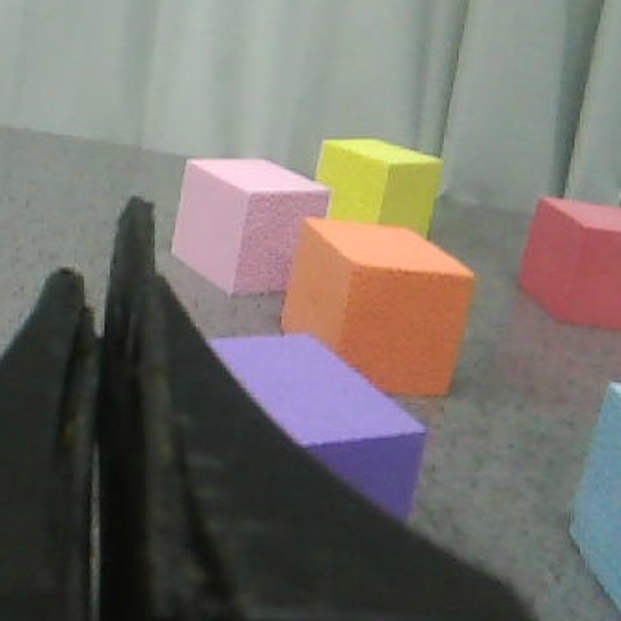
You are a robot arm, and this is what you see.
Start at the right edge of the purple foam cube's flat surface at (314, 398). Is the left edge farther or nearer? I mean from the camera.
Nearer.
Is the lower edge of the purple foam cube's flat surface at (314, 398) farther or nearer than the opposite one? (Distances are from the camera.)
Nearer.
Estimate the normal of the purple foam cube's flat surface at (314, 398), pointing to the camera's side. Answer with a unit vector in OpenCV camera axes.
x=0.20, y=-0.91, z=-0.36
